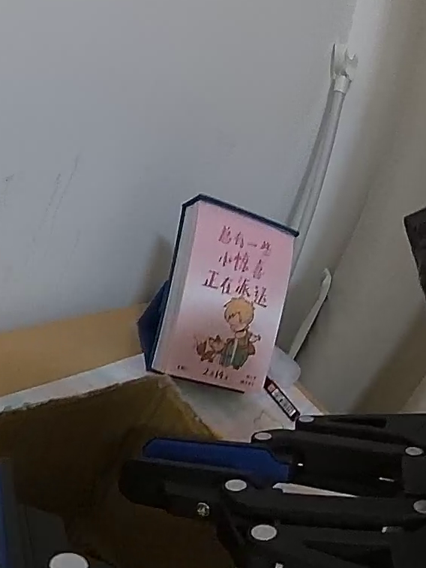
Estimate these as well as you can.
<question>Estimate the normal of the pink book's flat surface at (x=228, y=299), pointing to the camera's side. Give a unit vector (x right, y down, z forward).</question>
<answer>x=0.41, y=0.04, z=-0.91</answer>
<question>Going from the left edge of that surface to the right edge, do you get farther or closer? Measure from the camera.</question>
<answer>Farther.</answer>
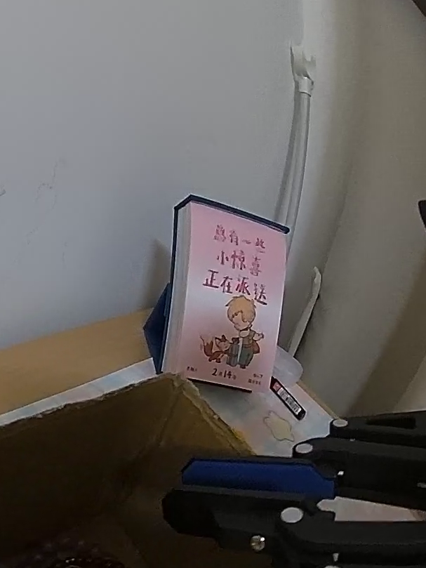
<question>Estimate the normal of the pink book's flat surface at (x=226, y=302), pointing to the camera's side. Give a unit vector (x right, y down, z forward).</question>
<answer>x=0.43, y=-0.01, z=-0.90</answer>
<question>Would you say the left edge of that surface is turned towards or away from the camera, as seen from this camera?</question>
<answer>Towards.</answer>
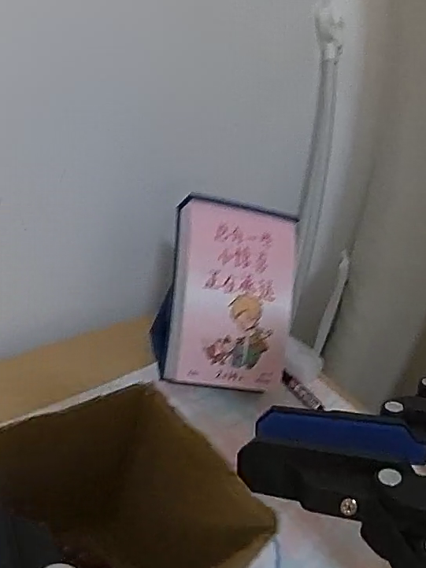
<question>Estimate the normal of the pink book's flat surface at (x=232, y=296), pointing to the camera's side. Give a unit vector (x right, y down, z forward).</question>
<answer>x=0.34, y=0.00, z=-0.94</answer>
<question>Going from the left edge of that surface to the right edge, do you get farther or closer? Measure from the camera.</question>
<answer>Farther.</answer>
